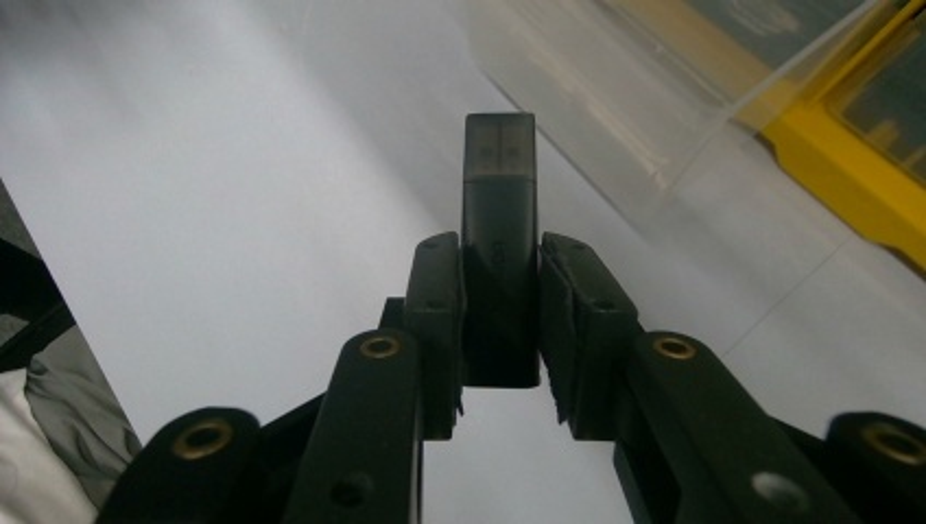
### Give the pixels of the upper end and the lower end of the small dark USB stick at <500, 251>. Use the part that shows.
<498, 114> and <501, 387>

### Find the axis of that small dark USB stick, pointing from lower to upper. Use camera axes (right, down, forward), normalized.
[-0.01, -1.00, -0.04]

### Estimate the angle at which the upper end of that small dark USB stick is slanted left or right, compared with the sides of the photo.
Left by 1°.

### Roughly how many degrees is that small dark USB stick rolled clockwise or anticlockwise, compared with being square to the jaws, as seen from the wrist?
Anticlockwise by 1°.

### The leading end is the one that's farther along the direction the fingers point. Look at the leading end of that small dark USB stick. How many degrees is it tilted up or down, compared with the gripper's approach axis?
Up by 74°.

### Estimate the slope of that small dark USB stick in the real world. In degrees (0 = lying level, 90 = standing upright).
20°.

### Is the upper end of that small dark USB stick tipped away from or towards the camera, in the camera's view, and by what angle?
Towards by 1°.

